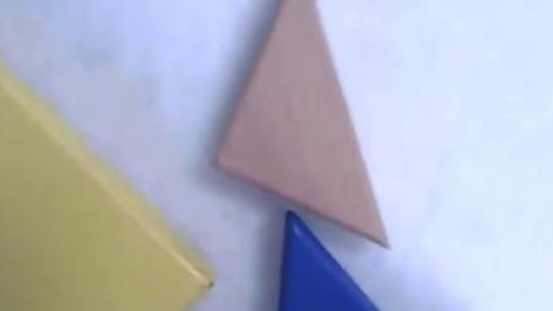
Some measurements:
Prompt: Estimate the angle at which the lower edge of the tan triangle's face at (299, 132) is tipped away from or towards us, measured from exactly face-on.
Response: 3° away from us

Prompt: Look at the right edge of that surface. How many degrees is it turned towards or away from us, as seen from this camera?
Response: 2° away from us

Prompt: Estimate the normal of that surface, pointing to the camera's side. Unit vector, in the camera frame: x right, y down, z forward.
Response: [-0.01, 0.09, -1.00]

